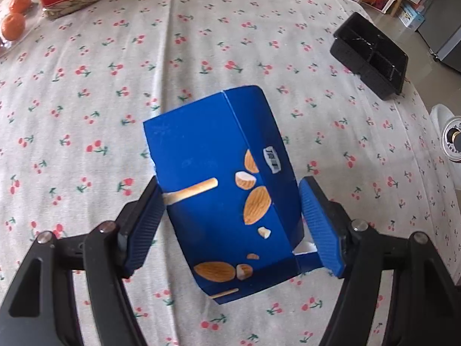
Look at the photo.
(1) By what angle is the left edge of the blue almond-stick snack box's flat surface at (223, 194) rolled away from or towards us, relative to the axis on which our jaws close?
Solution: Away from us by 6 deg.
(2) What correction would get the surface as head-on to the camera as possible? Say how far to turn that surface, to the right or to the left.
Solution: Turn it to the right by 7 deg.
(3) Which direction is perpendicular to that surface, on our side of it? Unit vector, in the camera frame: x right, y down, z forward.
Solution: x=-0.09, y=-0.02, z=-1.00
